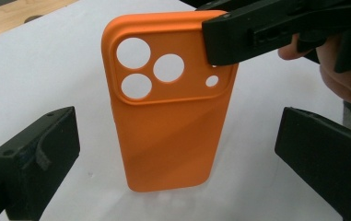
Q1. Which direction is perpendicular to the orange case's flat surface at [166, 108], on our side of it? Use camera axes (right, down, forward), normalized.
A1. (0.21, 0.62, -0.75)

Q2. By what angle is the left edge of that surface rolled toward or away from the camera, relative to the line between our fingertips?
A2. 8° toward the camera.

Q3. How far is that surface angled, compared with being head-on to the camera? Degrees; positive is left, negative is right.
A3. -13

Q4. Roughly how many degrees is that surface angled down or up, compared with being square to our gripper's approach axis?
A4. 20° down.

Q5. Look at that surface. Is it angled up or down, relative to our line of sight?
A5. Down.

